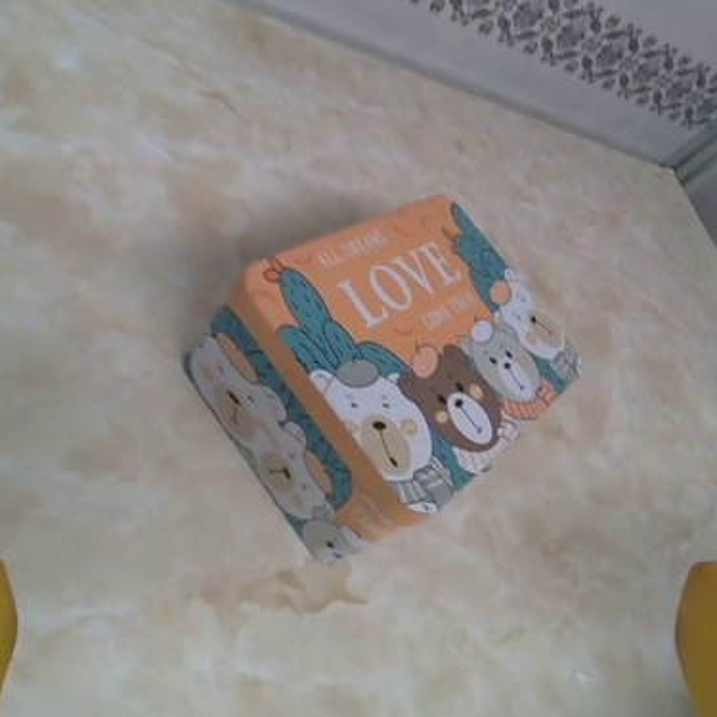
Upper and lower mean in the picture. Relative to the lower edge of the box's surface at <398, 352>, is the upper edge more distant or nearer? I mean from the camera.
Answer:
More distant
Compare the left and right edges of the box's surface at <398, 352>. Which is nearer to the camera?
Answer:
The left edge
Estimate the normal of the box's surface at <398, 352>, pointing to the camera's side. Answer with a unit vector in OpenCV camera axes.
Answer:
x=0.54, y=-0.50, z=-0.68
